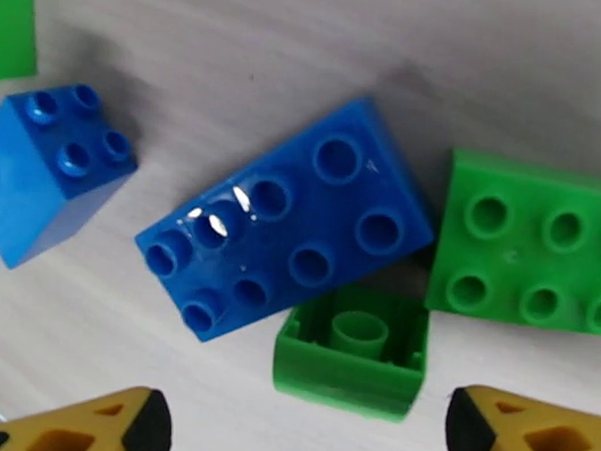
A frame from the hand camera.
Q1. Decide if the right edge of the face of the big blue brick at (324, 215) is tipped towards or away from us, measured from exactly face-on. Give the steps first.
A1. Normal (right, down, forward): [-0.27, 0.24, -0.93]
Result: Towards

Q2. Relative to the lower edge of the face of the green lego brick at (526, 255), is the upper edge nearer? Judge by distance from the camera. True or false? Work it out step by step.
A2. Normal (right, down, forward): [-0.27, 0.32, -0.91]
Result: True

